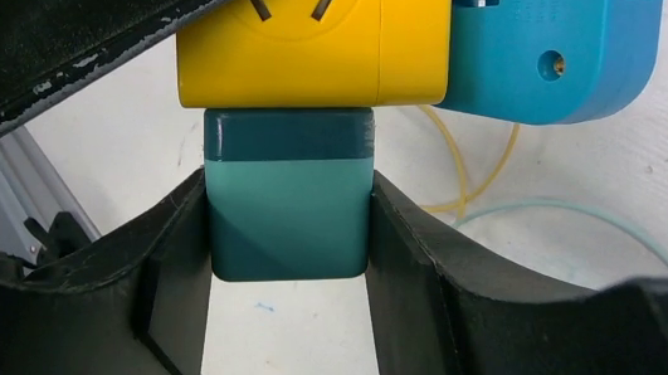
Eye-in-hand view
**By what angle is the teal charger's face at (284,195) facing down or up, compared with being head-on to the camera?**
Down by 20 deg

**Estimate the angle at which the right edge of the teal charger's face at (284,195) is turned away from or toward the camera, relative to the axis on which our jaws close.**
Away by 3 deg

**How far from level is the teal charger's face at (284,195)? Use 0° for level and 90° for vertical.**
43 deg

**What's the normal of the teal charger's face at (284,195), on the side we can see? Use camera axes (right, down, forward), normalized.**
(0.13, 0.33, -0.94)

